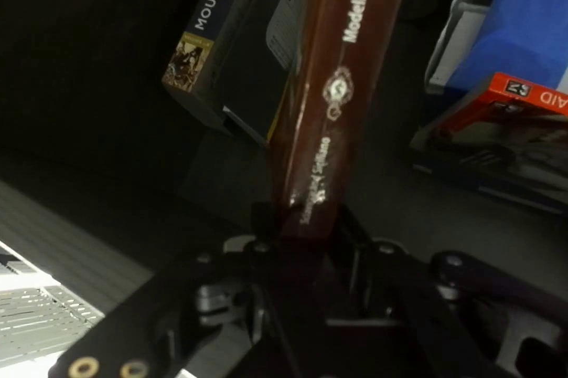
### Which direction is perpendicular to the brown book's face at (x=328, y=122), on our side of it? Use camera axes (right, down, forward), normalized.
(0.05, 0.42, -0.91)

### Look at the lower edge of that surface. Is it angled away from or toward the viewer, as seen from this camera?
away

